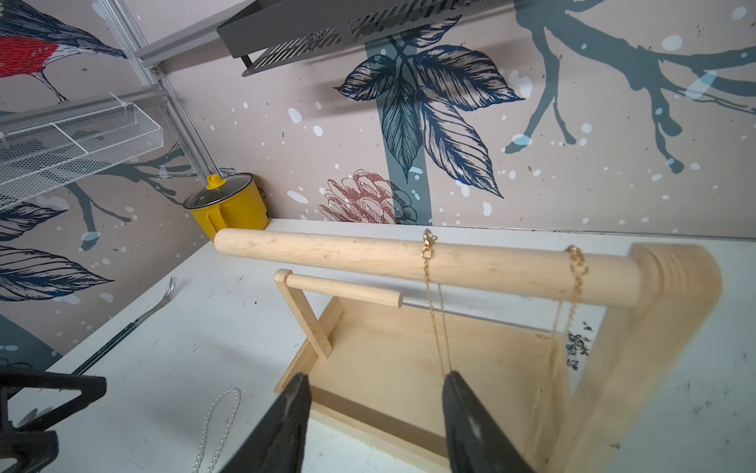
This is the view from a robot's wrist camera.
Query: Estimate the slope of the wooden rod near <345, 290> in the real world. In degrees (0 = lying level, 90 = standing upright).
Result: 1 degree.
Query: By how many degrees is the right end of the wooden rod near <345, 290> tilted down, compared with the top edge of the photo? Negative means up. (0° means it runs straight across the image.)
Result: 10
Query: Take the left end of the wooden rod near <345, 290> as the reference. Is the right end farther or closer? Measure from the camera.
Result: Closer.
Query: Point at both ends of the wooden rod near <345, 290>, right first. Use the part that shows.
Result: <402, 300> and <286, 279>
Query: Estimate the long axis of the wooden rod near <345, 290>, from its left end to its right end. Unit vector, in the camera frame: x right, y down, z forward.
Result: (0.91, 0.07, -0.41)
